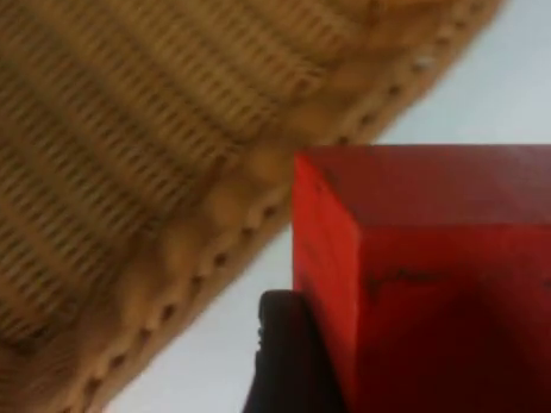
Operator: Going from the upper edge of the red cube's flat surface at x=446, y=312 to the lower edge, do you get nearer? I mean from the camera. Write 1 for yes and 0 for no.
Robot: 0
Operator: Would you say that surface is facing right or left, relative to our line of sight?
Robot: Right.
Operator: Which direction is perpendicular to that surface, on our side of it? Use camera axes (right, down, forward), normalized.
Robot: x=0.12, y=0.32, z=-0.94
